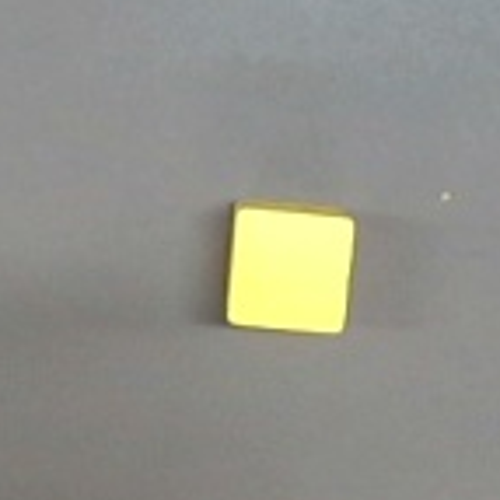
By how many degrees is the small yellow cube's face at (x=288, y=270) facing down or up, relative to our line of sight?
4° down
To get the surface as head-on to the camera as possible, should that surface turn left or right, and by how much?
Turn it 2° right
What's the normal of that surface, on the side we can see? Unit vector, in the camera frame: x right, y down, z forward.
x=-0.07, y=0.05, z=-1.00
